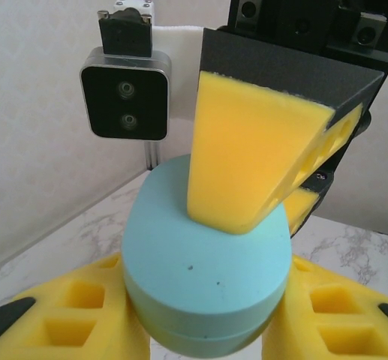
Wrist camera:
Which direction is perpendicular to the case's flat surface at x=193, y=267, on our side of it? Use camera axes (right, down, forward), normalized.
[0.03, -0.74, -0.67]

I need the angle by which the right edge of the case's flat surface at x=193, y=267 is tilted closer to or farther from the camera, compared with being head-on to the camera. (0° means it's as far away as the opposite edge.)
1° farther

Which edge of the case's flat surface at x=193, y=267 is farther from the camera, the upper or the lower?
upper

